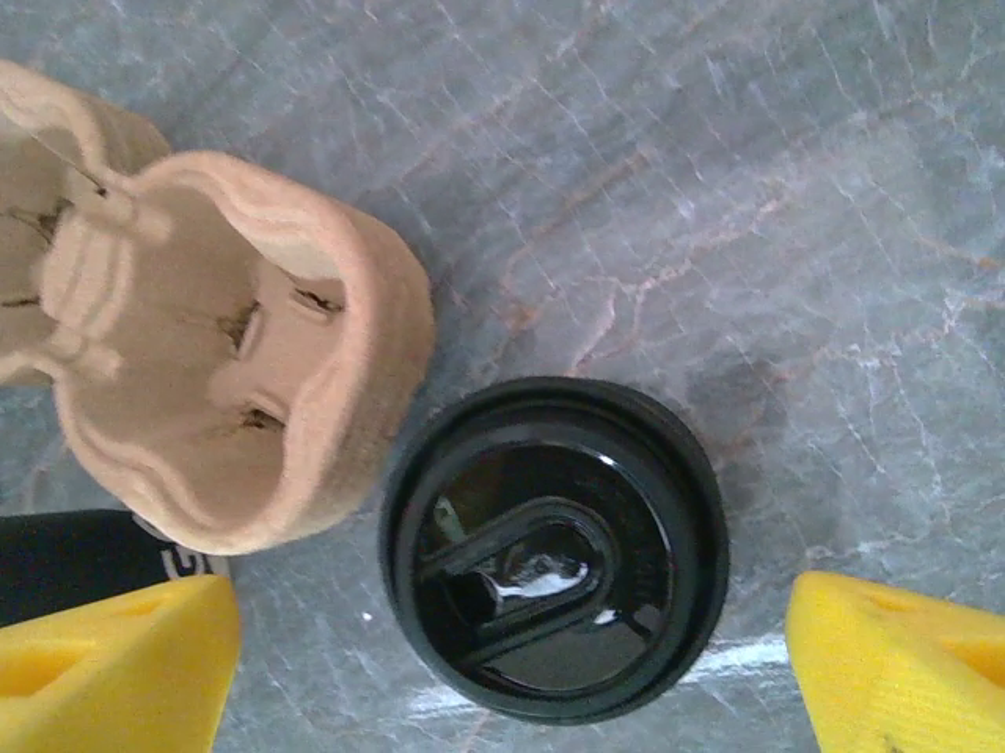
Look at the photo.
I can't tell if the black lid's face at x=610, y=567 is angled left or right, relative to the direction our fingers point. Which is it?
Left
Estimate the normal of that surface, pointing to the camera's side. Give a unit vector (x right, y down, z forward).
x=-0.21, y=0.03, z=-0.98
